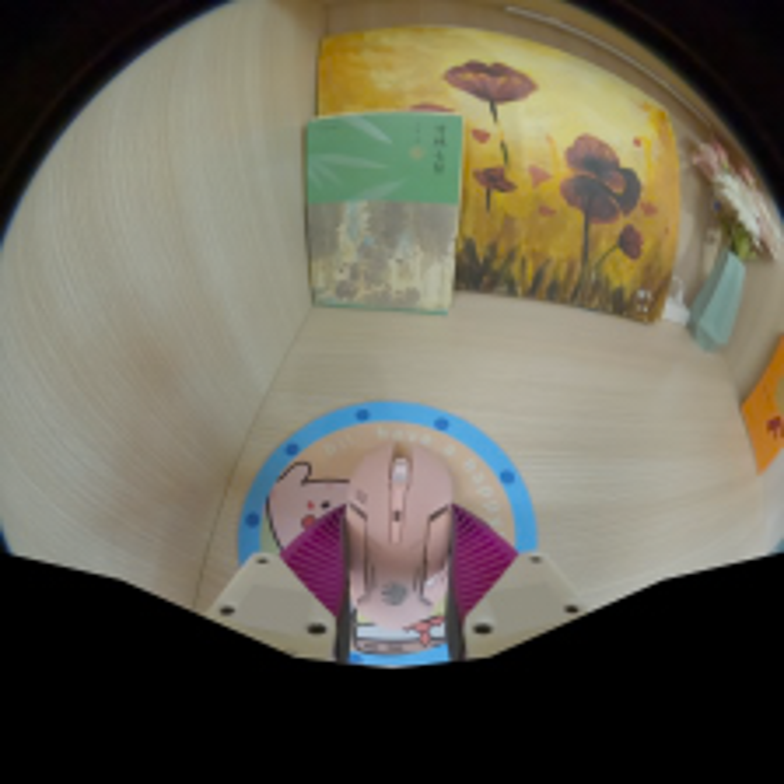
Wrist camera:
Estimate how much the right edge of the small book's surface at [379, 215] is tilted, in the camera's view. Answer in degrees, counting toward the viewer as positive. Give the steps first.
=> Normal (right, down, forward): (-0.17, 0.60, -0.78)
Result: 12
